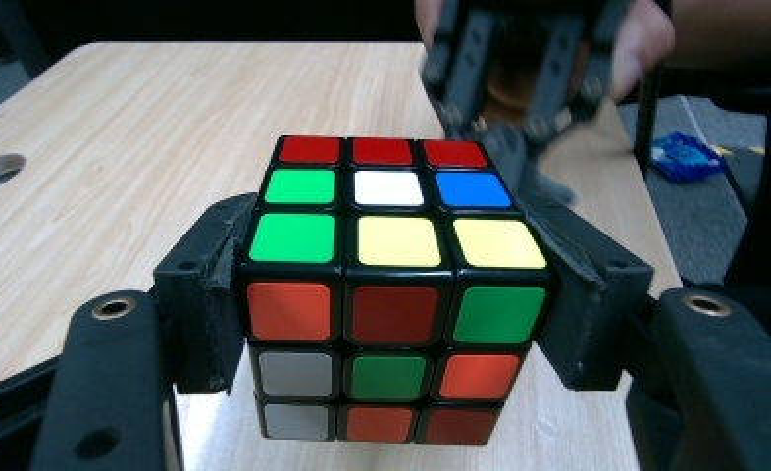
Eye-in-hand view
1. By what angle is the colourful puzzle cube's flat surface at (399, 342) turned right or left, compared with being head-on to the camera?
right by 6°
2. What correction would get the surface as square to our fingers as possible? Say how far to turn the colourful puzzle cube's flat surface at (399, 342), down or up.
turn it up by 16°
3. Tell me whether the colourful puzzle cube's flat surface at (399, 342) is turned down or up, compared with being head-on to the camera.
down
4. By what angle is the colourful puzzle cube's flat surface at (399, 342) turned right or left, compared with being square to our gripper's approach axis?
left by 1°
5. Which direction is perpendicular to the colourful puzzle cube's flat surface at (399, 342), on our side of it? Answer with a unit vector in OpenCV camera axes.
x=0.05, y=0.55, z=-0.83
